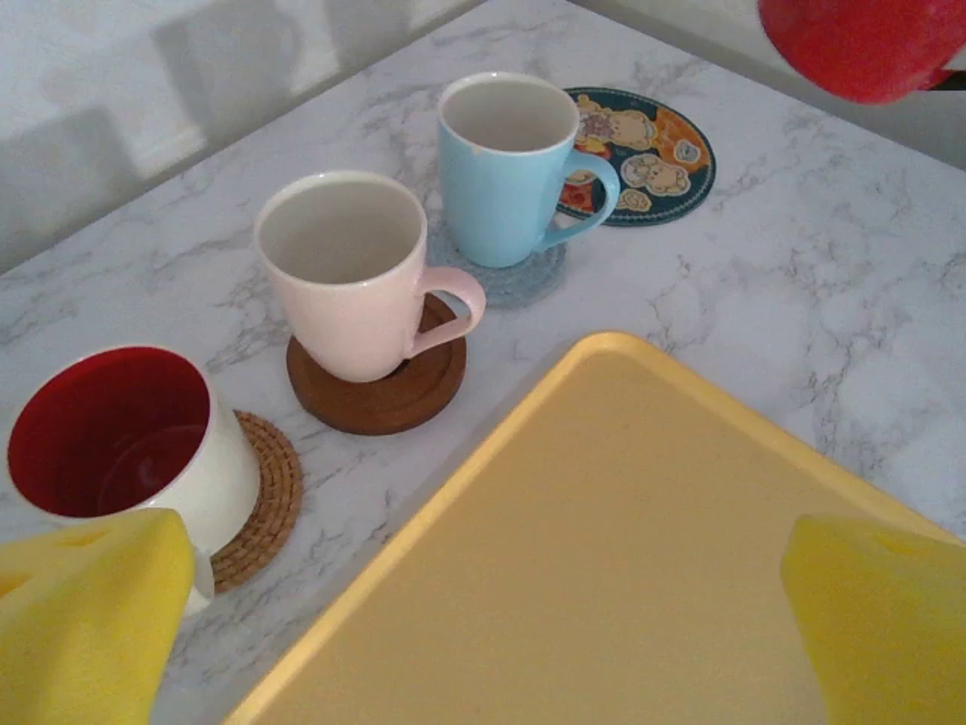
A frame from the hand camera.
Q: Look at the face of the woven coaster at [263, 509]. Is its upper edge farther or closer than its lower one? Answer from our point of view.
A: Farther.
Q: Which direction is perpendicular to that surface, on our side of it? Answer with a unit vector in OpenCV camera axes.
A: (0.07, -0.55, -0.83)
